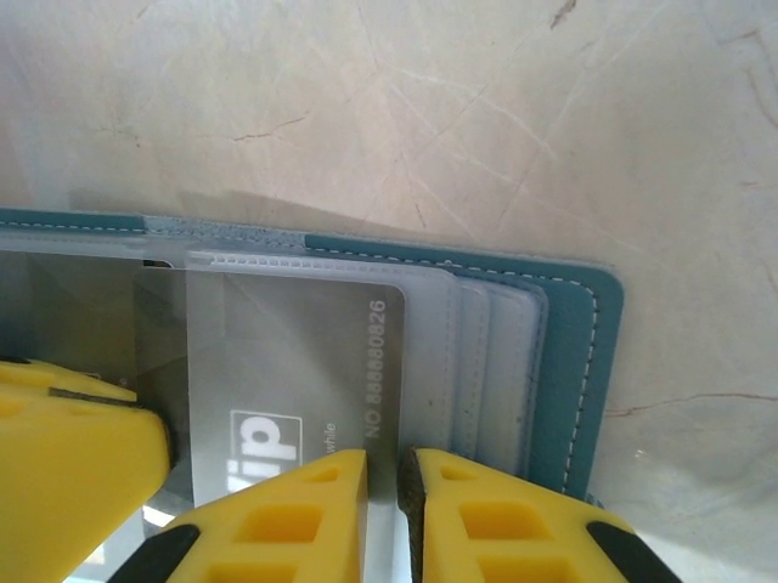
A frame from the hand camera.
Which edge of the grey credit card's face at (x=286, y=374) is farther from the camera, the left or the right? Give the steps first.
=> Normal (right, down, forward): x=-0.27, y=0.21, z=-0.94
Result: Left
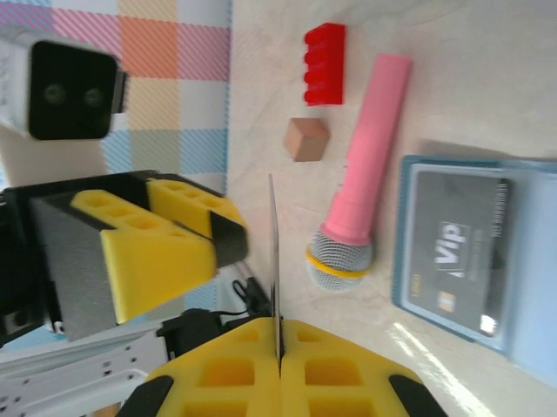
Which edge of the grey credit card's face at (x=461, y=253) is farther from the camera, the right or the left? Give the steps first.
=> Normal (right, down, forward): x=-0.83, y=0.12, z=-0.54
Result: Left
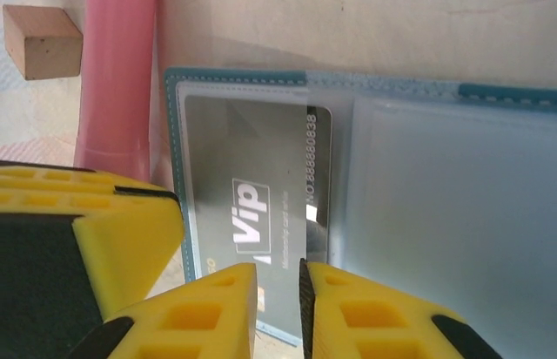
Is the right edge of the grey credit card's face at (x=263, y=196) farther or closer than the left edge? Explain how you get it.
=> Normal (right, down, forward): x=-0.51, y=0.34, z=-0.79
Result: Closer
